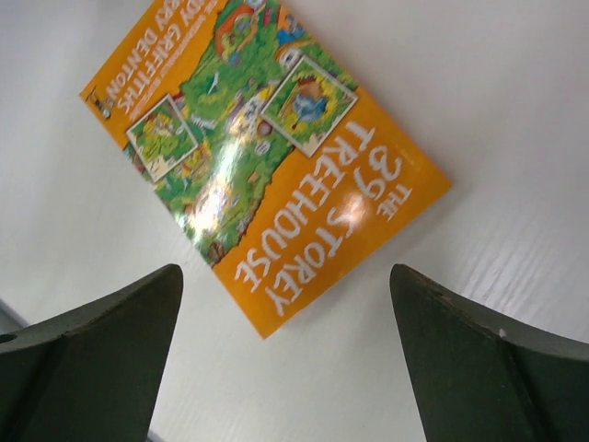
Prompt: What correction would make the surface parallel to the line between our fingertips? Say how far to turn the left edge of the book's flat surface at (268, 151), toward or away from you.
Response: turn it toward me by 20°

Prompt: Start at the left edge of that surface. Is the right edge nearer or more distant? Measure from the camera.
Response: nearer

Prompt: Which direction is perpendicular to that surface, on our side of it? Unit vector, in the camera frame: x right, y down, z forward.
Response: x=-0.32, y=0.04, z=-0.95

